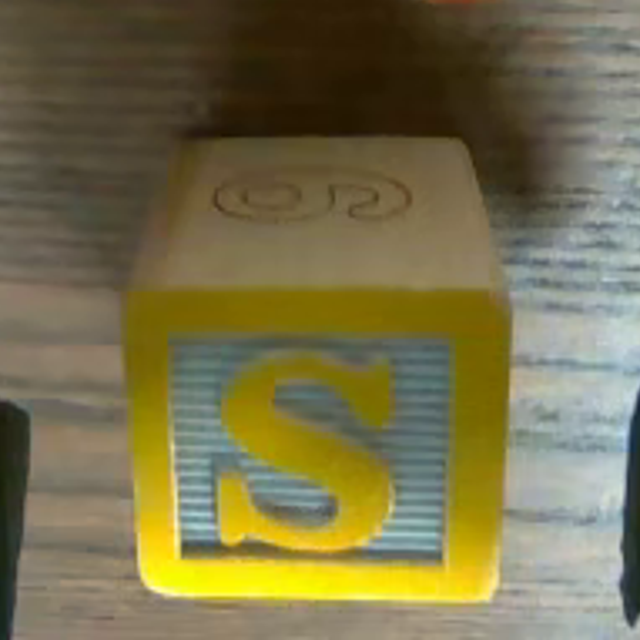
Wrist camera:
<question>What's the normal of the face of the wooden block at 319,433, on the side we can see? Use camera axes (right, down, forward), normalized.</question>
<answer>(-0.03, 0.51, -0.86)</answer>
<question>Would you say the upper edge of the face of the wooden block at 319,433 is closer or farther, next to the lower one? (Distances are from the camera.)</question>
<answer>Closer</answer>
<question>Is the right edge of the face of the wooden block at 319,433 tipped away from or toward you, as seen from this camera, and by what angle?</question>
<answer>Toward by 2 deg</answer>
